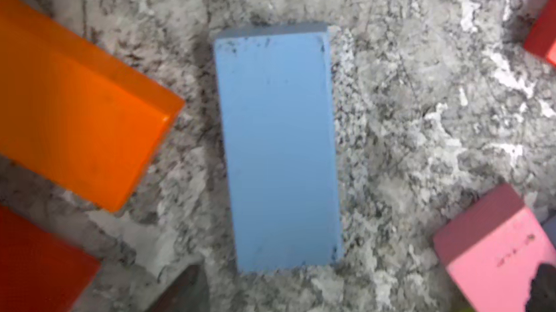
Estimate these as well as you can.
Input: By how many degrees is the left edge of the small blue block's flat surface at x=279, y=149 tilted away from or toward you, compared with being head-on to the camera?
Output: 3 deg away from me
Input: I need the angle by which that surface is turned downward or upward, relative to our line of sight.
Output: 24 deg downward
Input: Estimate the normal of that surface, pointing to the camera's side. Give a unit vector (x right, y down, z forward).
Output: (-0.04, 0.41, -0.91)
